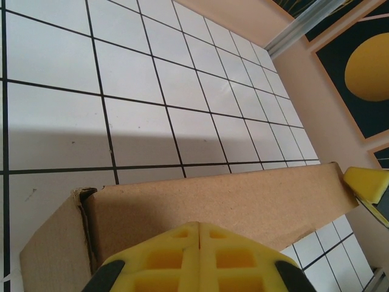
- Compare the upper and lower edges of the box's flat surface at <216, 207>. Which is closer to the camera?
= The lower edge.
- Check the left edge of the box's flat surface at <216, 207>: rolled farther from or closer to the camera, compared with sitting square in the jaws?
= Closer to the camera.
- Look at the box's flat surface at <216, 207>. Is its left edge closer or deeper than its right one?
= Closer.
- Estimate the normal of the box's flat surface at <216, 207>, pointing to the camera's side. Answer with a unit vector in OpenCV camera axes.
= x=0.58, y=-0.42, z=-0.69
